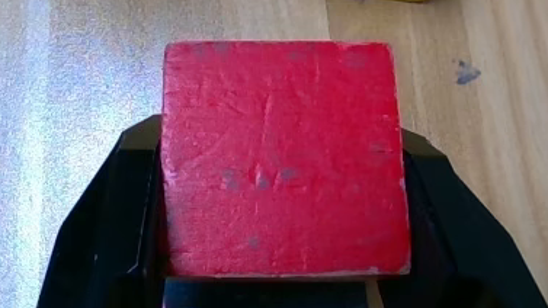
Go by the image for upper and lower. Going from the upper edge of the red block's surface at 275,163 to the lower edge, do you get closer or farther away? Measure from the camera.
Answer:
closer
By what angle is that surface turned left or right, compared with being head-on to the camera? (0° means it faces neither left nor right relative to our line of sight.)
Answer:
right by 5°
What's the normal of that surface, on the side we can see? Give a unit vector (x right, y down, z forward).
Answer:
[0.09, -0.19, -0.98]
